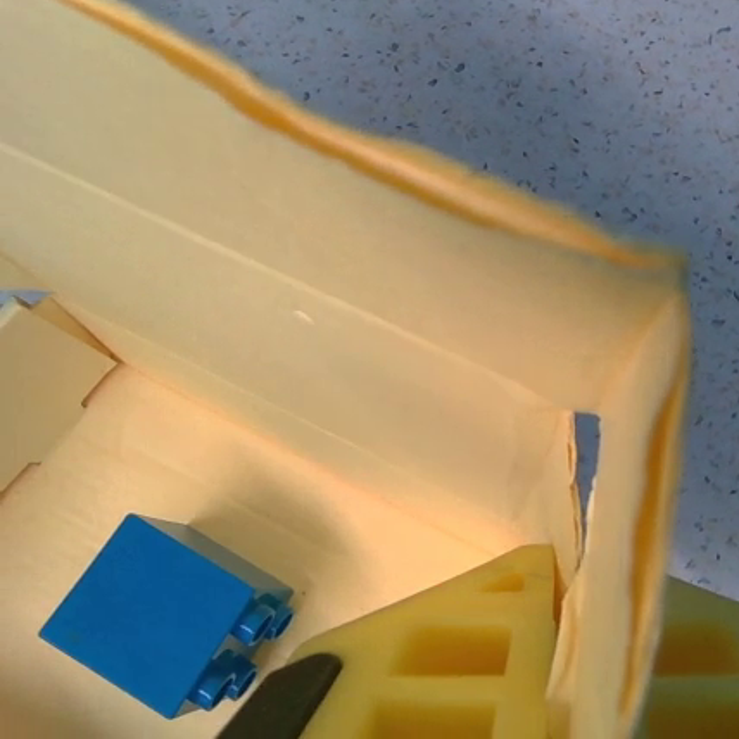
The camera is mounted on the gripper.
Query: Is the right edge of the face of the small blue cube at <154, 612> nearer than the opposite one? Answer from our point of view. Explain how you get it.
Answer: Normal (right, down, forward): x=-0.20, y=-0.29, z=-0.93
Result: yes
